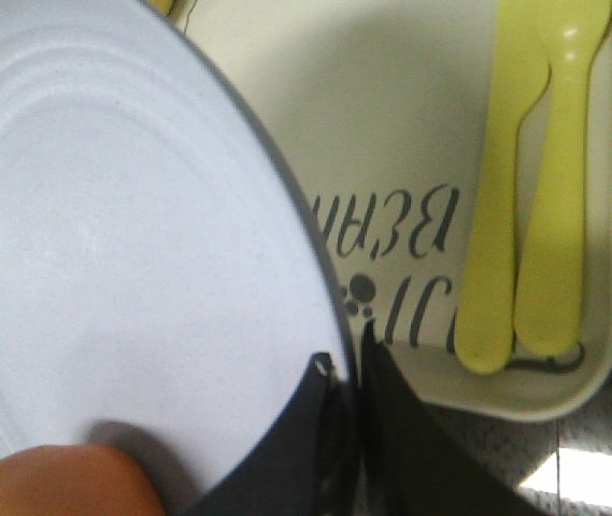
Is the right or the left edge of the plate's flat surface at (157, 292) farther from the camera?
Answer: the left edge
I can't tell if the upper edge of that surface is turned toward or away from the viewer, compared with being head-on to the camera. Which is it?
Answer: toward the viewer
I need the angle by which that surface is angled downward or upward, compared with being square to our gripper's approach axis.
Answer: upward by 9 degrees
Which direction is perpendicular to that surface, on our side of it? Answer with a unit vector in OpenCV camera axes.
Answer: x=-0.53, y=0.21, z=-0.82
